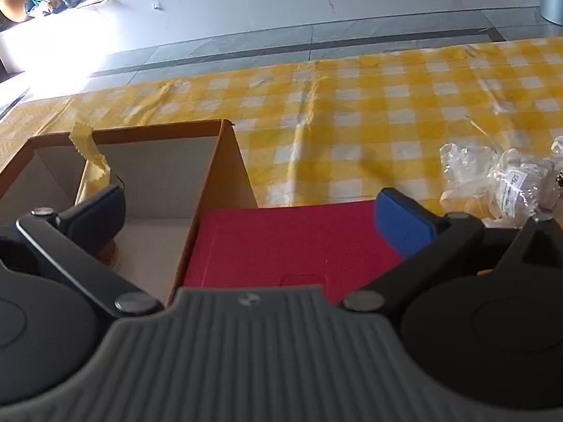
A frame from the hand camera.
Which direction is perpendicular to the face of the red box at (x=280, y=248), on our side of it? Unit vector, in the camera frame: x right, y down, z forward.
x=-0.17, y=-0.64, z=-0.75
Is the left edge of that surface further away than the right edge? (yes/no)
Yes
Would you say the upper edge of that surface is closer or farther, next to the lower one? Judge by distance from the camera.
Farther
